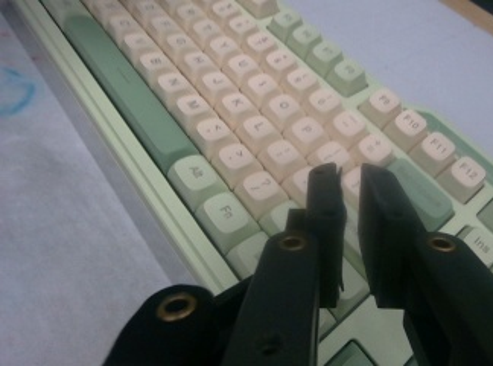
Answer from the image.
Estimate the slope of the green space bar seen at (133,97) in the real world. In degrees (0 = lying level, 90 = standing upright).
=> 0°
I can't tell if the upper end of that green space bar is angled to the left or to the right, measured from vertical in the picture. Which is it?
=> to the left
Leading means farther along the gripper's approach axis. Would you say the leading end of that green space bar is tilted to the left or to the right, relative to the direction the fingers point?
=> to the left
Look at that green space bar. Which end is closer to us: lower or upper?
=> the lower end
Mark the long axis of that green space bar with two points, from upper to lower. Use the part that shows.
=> (74,16) and (180,163)
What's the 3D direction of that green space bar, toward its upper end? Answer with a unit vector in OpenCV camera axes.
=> [-0.55, -0.70, 0.46]
